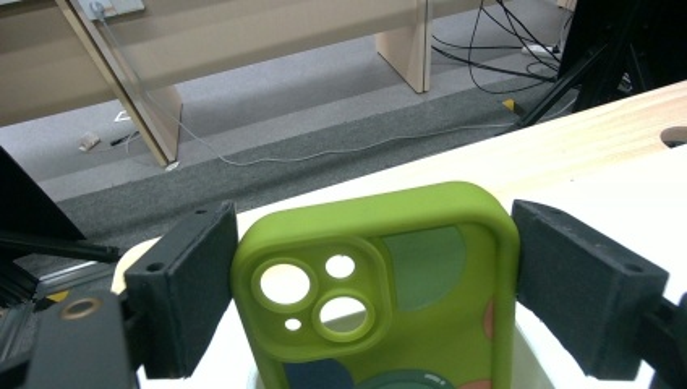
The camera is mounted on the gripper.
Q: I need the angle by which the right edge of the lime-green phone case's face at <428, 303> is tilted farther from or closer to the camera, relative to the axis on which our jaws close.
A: 1° farther
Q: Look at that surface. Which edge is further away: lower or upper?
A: lower
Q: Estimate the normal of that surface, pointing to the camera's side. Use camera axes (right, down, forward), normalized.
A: [0.02, 0.28, -0.96]
